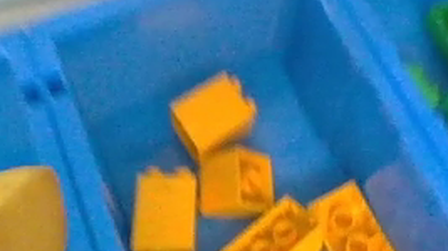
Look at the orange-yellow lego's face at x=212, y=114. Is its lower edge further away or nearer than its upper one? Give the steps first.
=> Normal (right, down, forward): [0.05, -0.31, -0.95]
Result: nearer
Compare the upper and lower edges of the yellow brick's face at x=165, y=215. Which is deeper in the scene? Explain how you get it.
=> Normal (right, down, forward): [0.02, -0.34, -0.94]
Result: the upper edge
